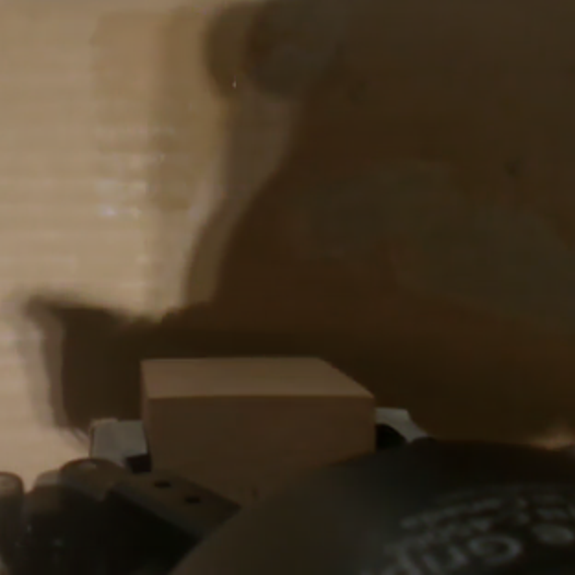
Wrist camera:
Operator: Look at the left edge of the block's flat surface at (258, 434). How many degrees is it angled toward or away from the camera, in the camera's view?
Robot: 5° toward
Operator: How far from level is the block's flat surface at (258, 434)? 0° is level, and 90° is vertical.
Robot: 17°
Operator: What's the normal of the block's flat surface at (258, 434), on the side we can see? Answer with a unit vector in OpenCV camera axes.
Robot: [0.13, -0.18, -0.97]
